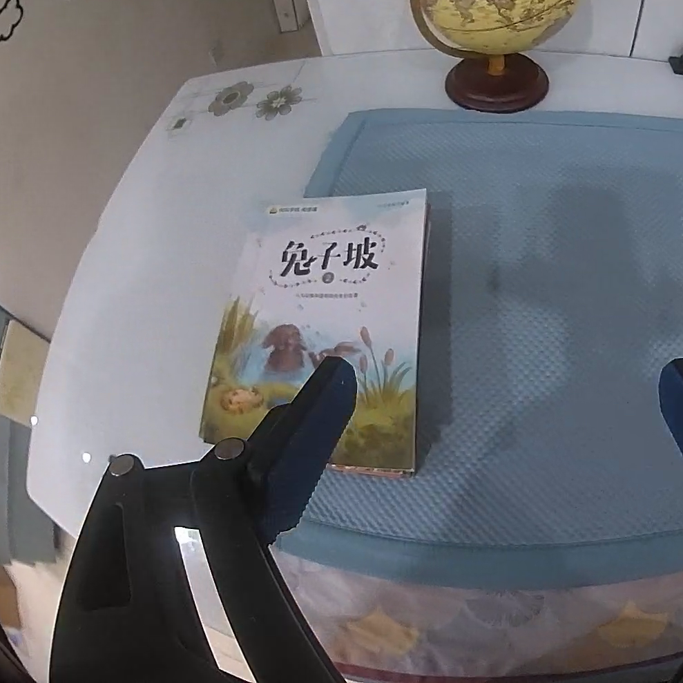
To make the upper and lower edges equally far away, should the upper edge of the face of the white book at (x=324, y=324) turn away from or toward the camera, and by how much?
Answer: Turn it 24° toward the camera.
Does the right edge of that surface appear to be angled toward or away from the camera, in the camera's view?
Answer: Toward the camera.
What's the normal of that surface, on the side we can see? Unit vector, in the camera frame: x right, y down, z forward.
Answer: (-0.32, -0.34, -0.88)
